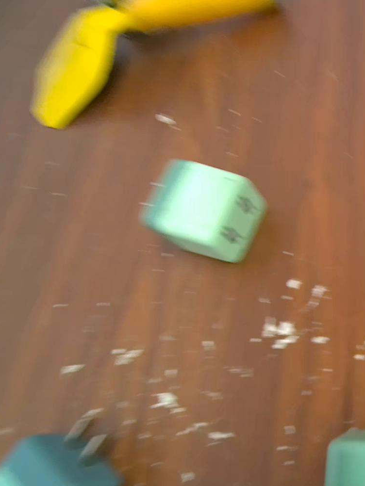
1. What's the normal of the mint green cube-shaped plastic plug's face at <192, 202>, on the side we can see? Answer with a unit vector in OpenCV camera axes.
x=-0.61, y=-0.39, z=-0.69
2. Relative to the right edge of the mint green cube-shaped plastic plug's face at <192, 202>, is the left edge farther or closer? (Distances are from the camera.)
Farther
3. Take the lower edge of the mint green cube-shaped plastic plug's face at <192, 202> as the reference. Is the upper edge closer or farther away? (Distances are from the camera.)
Farther away
